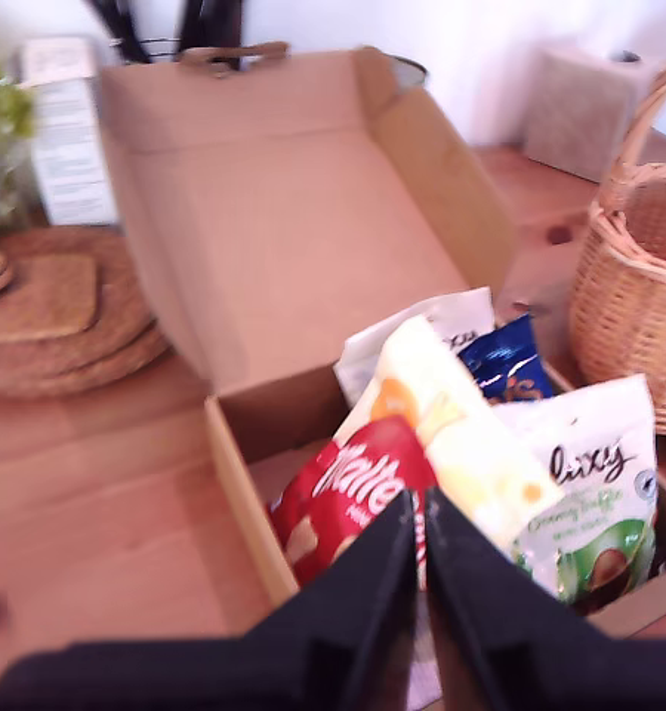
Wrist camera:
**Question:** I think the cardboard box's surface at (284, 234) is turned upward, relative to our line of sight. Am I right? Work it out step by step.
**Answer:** Normal (right, down, forward): [0.15, -0.56, -0.82]
Result: yes

